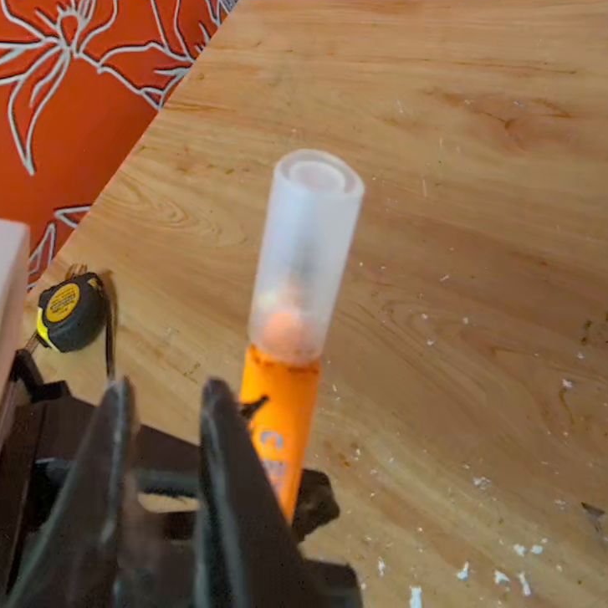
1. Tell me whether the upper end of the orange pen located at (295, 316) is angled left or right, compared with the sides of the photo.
right
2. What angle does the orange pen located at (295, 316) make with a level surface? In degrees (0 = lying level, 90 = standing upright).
52 degrees
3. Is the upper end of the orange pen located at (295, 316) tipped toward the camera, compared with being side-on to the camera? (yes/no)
yes
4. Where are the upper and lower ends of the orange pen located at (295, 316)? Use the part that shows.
(323, 151) and (262, 510)
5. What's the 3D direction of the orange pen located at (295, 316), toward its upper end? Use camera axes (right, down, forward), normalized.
[0.17, -0.75, -0.64]
